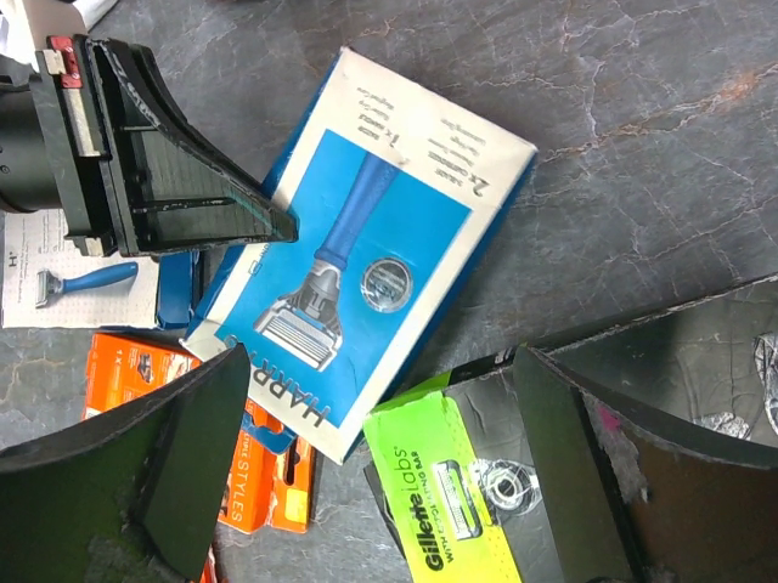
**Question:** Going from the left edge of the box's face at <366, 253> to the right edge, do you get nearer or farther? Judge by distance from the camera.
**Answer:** Nearer.

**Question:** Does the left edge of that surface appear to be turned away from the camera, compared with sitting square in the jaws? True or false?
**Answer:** True.

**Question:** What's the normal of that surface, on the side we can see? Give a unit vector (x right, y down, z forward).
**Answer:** x=-0.29, y=-0.05, z=-0.96

